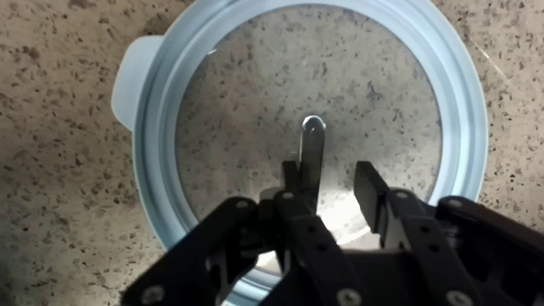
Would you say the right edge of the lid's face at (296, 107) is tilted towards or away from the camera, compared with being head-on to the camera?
Away
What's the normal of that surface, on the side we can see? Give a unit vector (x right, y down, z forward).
x=0.14, y=0.10, z=-0.98
